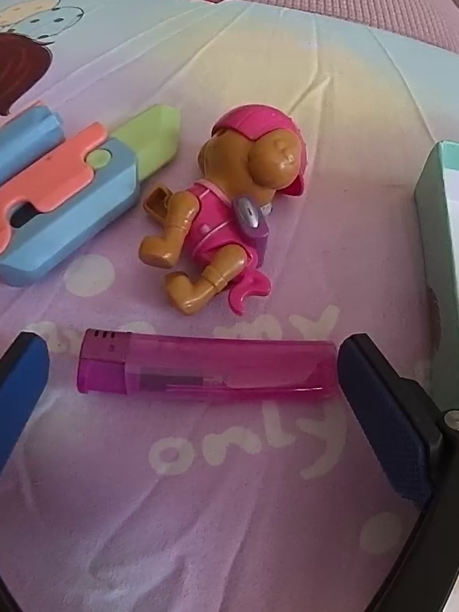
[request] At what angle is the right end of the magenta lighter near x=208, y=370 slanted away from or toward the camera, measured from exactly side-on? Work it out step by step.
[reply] Ends: right x=338, y=371; left x=79, y=358
Axis, left to right (right, down, forward): (0.99, 0.06, 0.12)
Result: Away from the camera by 5°.
